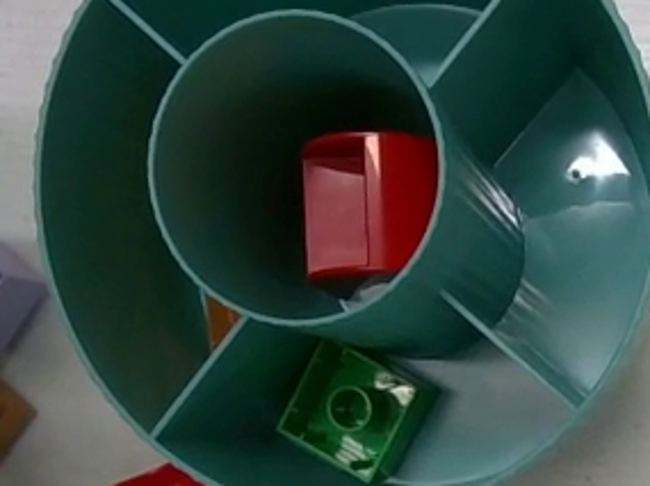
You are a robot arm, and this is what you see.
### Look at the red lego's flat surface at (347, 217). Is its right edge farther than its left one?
No.

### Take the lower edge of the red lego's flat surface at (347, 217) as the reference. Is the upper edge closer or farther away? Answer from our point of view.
Farther away.

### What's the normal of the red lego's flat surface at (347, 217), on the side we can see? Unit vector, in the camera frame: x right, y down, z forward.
(-0.62, -0.25, -0.74)

